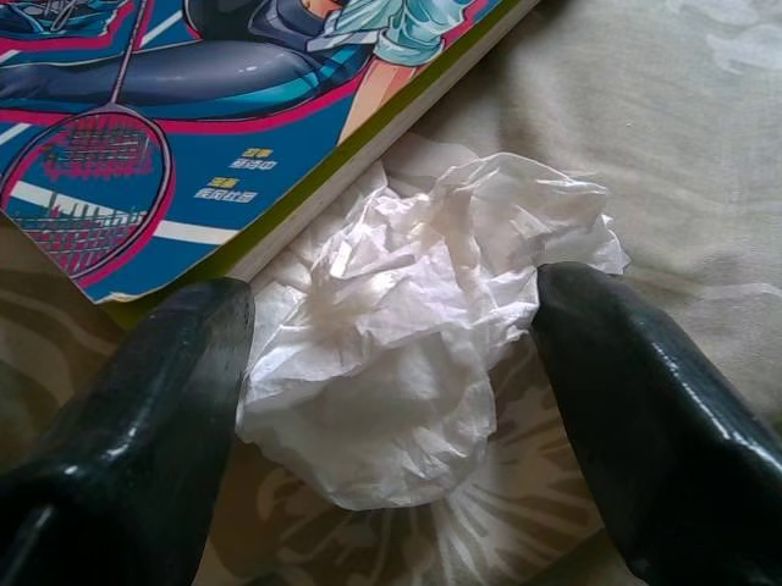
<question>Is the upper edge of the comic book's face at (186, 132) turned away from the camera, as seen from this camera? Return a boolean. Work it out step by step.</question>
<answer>Normal (right, down, forward): x=-0.09, y=-0.45, z=-0.89
Result: True</answer>
